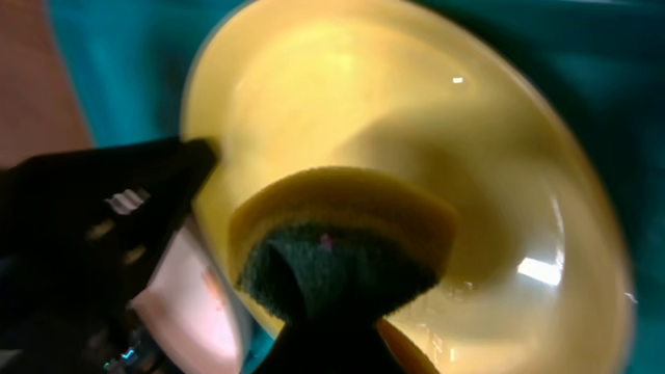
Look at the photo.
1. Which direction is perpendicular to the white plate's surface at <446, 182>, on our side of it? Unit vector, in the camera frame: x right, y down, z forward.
x=-0.61, y=0.38, z=-0.70
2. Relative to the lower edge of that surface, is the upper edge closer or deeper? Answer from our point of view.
Closer
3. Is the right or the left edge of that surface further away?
The left edge
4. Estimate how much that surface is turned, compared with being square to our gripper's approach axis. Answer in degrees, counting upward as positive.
-4
